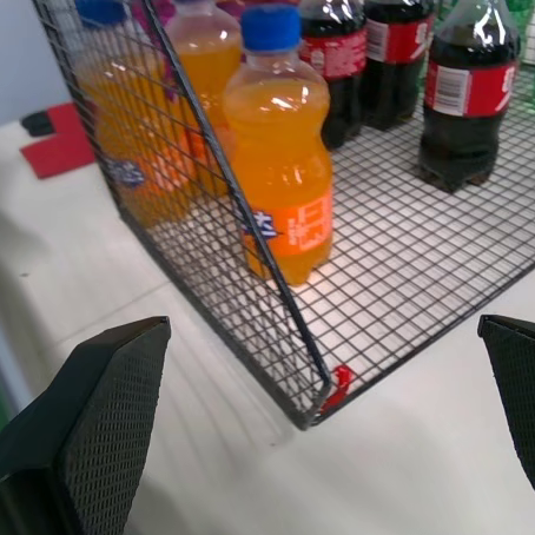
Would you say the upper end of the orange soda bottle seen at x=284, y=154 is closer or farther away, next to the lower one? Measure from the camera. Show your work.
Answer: Ends: upper x=262, y=4; lower x=303, y=284
Axis, lower to upper (right, down, forward): [-0.16, -0.82, -0.54]
Result: Closer
